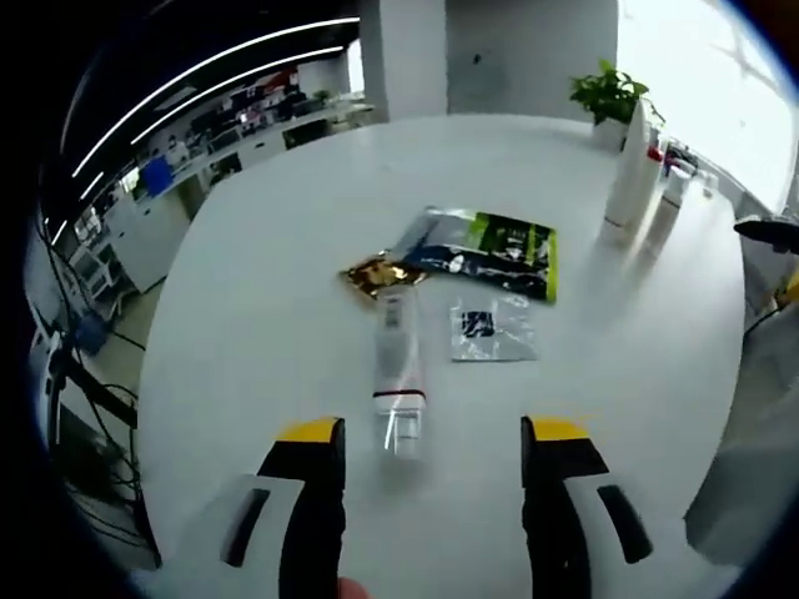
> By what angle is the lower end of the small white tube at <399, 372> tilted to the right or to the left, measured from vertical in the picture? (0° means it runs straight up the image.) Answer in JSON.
{"direction": "right", "degrees": 4}
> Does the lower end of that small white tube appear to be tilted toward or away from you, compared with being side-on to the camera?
toward
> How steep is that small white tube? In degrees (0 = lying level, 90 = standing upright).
2°
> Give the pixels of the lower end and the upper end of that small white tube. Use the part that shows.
<406, 456> and <395, 286>
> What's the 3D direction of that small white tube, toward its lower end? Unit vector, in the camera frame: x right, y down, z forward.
(0.04, 0.76, -0.65)
